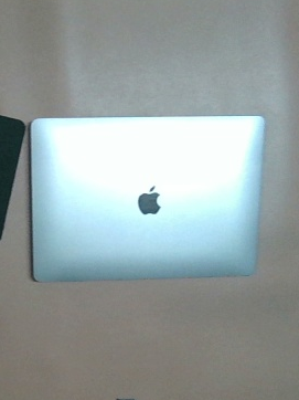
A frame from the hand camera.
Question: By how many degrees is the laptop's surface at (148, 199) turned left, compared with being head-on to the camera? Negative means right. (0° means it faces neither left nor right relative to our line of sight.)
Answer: -19

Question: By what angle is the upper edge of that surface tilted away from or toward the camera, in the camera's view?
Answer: Toward by 3 degrees

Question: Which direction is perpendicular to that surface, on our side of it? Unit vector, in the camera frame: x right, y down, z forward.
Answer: [0.32, 0.05, -0.95]

